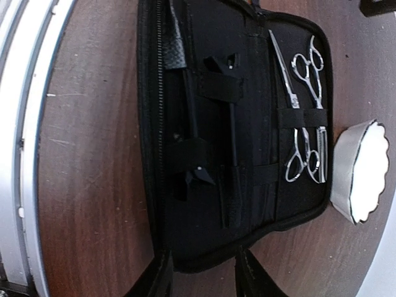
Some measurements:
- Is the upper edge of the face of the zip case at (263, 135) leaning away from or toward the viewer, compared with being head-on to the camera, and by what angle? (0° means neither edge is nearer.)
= toward by 4°
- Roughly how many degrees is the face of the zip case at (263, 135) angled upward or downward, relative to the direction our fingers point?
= up by 17°
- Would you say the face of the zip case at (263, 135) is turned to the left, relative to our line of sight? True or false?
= false
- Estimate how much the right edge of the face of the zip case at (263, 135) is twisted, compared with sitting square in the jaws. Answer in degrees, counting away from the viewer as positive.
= 24
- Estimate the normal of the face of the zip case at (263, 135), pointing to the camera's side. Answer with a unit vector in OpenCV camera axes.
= [0.38, 0.11, -0.92]
